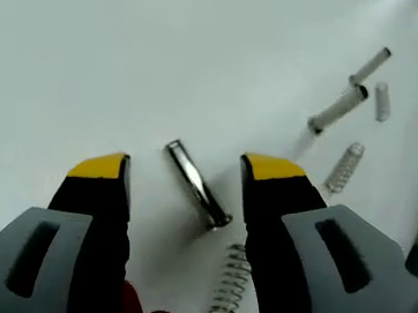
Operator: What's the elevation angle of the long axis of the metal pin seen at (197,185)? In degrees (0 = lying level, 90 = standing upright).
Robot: 4 deg
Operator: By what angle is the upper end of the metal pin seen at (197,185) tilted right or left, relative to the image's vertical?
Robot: 30 deg left
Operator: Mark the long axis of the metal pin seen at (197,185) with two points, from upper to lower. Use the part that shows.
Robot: (172,141) and (223,227)
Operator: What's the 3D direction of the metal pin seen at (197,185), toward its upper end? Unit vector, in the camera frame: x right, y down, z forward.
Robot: (-0.50, -0.86, 0.10)
